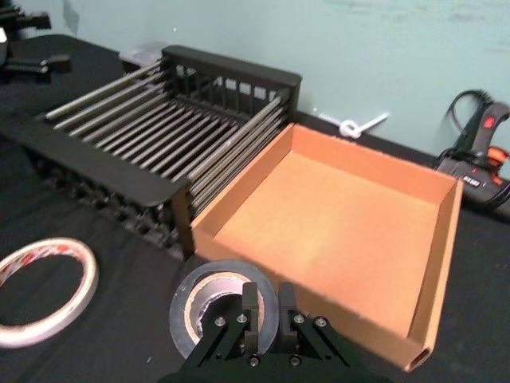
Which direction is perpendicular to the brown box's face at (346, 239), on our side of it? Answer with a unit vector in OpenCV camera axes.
(0.02, -0.74, -0.68)
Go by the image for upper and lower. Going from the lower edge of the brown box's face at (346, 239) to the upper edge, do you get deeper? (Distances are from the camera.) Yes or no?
Yes
